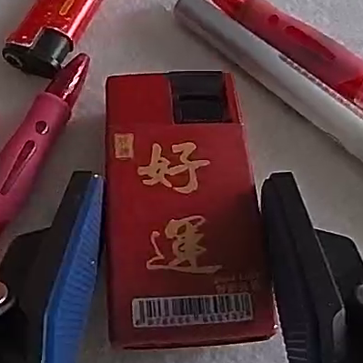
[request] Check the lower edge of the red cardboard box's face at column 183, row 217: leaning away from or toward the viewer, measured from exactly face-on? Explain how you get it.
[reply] Normal (right, down, forward): [0.03, -0.48, -0.87]
Result: toward
